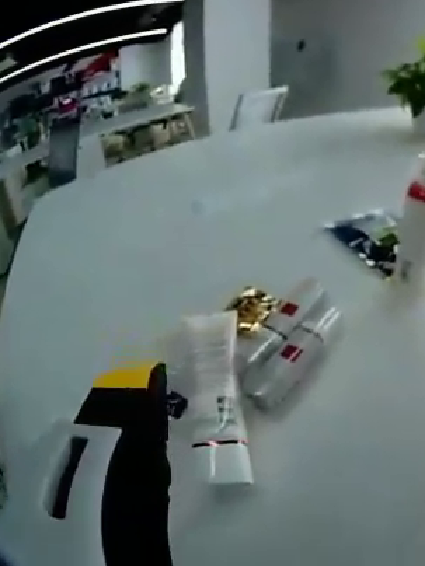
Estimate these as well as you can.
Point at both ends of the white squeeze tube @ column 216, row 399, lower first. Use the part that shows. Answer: column 227, row 485 and column 212, row 311
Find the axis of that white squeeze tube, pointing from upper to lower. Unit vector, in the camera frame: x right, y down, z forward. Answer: [-0.02, 0.59, -0.81]
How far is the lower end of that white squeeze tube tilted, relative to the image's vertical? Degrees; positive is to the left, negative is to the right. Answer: -5
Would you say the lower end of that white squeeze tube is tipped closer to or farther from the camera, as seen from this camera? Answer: Closer
